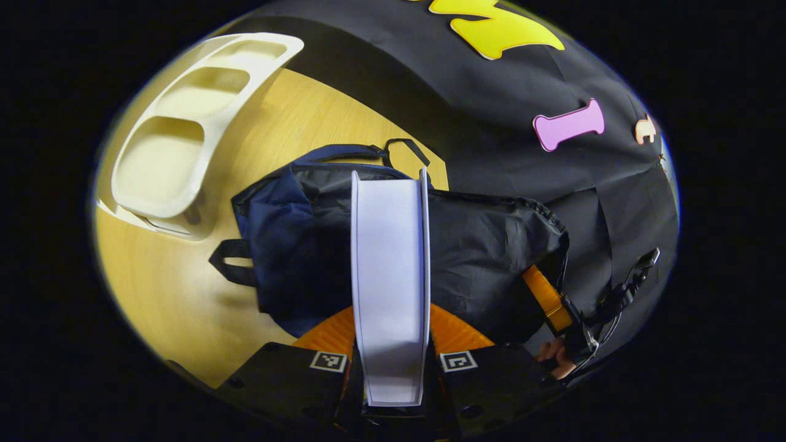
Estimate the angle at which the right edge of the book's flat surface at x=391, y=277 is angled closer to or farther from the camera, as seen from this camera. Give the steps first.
Normal (right, down, forward): (0.02, -0.18, -0.98)
Result: farther from the camera by 1°
